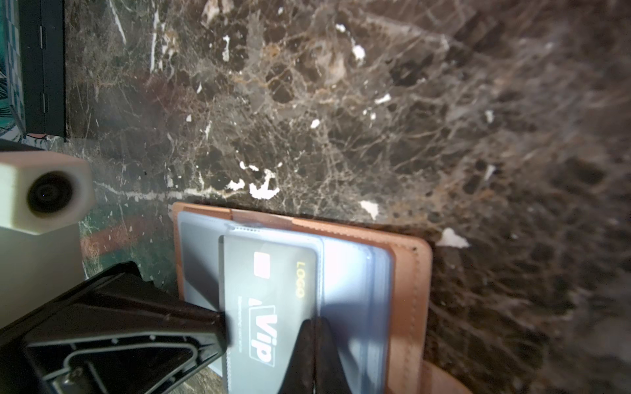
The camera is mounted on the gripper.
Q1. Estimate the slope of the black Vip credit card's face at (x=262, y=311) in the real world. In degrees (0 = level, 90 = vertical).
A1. 5 deg

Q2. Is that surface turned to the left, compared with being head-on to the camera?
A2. yes

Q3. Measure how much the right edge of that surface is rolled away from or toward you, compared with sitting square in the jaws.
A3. 28 deg toward

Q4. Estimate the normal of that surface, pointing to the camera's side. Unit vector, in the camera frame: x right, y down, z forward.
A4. x=-0.46, y=0.07, z=-0.88

